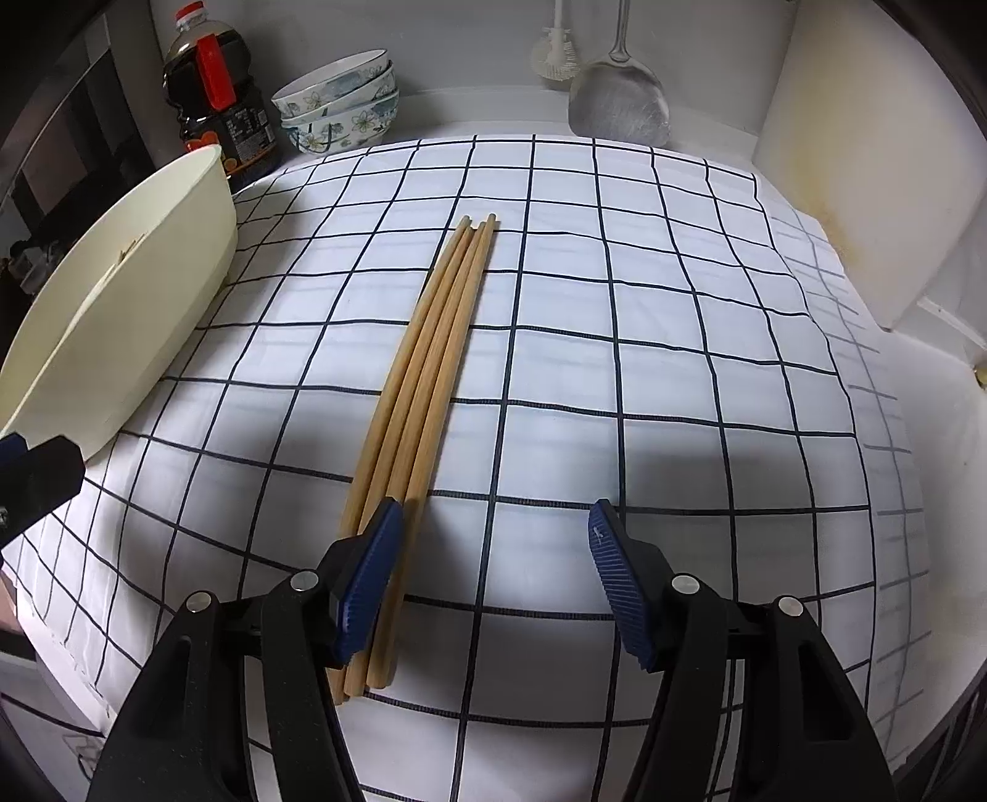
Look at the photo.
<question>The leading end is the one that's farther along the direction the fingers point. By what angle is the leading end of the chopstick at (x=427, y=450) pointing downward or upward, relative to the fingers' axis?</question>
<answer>up by 48°</answer>
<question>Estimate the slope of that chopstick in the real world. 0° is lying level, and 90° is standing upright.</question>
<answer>0°</answer>
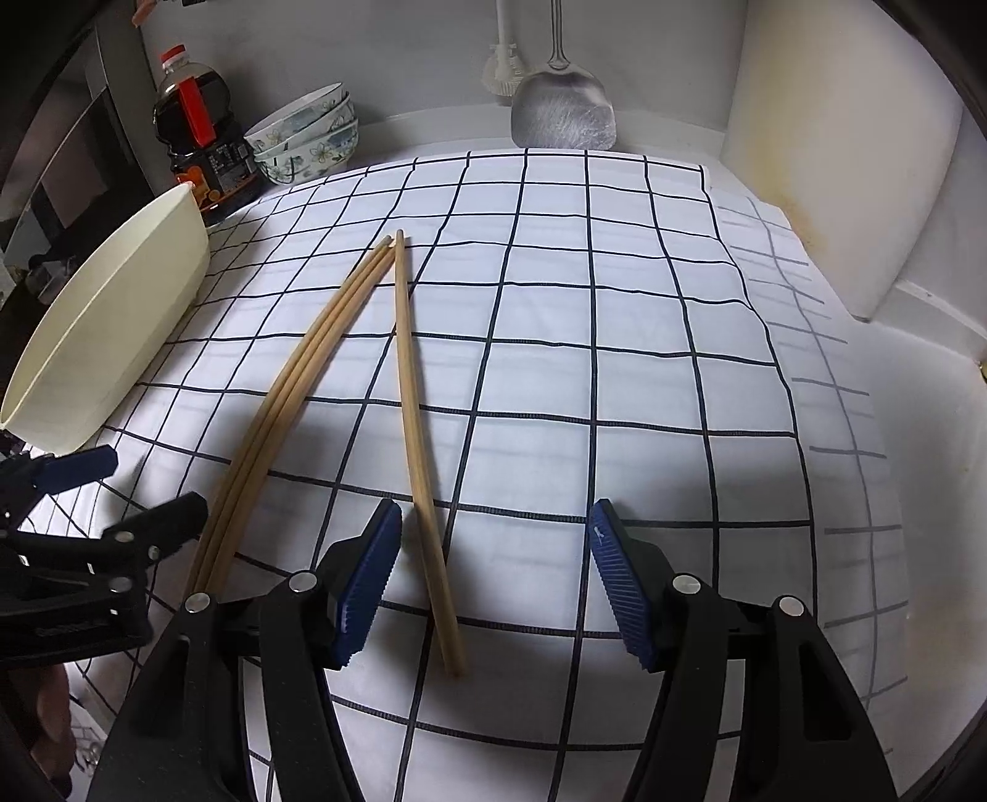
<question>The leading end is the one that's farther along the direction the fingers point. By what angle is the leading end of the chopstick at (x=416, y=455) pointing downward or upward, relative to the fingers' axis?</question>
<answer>up by 43°</answer>
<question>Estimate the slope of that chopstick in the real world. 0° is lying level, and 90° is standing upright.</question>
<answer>0°</answer>
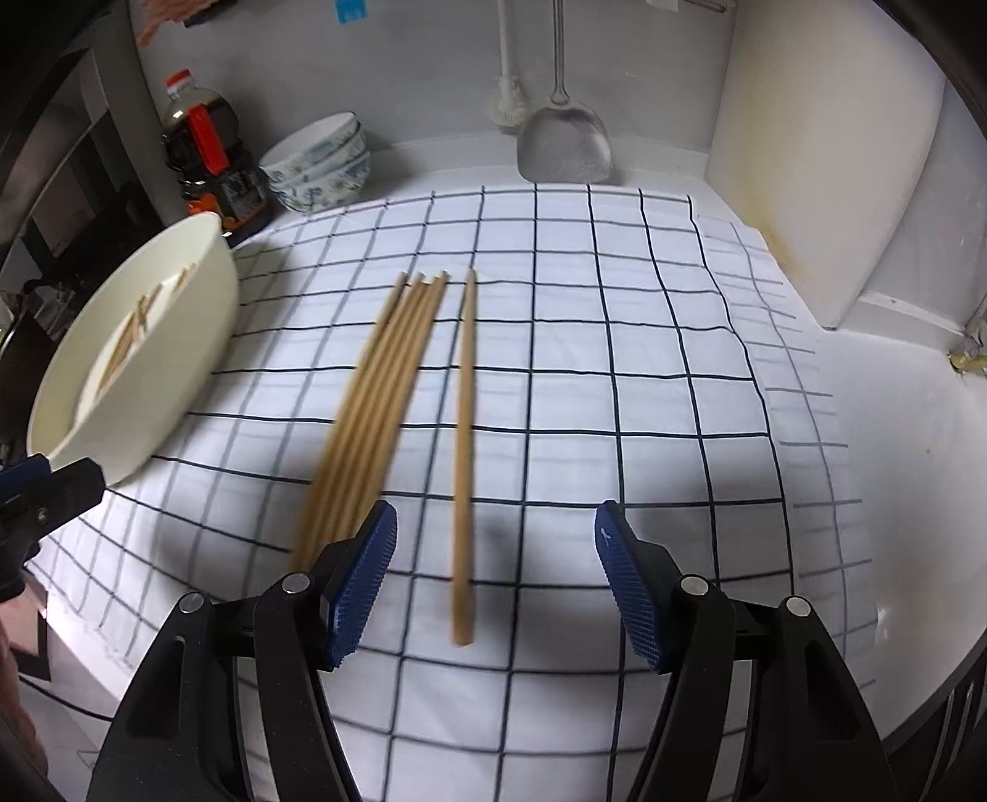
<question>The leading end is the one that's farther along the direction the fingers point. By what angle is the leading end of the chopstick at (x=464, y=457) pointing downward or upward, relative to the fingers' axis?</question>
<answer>up by 45°</answer>
